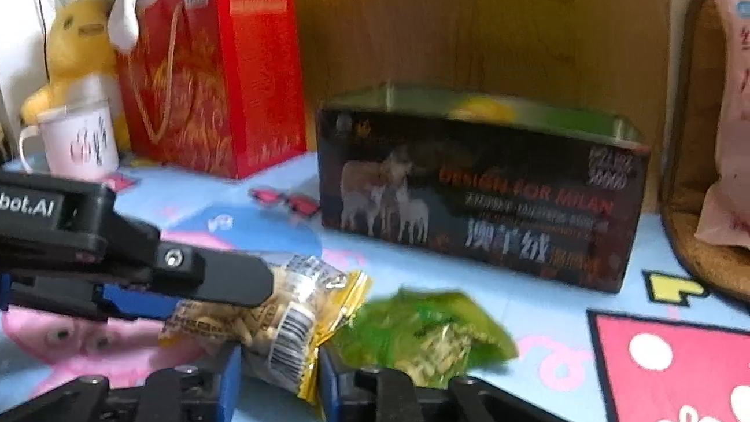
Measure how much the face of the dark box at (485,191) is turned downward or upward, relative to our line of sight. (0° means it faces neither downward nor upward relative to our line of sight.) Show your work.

Normal (right, down, forward): (-0.40, 0.35, -0.84)
Result: downward by 19°

